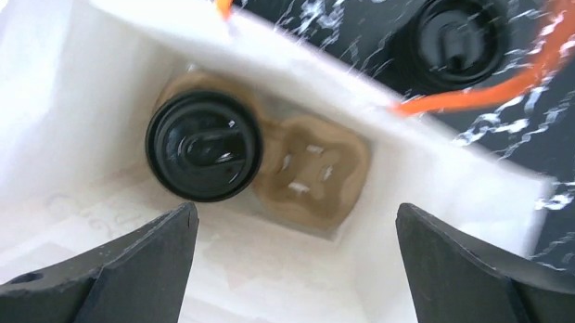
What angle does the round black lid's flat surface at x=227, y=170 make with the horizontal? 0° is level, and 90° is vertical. 12 degrees
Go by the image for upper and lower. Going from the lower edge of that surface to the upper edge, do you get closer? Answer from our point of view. Yep
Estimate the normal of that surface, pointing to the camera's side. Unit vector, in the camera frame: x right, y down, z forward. (0.18, 0.23, -0.96)
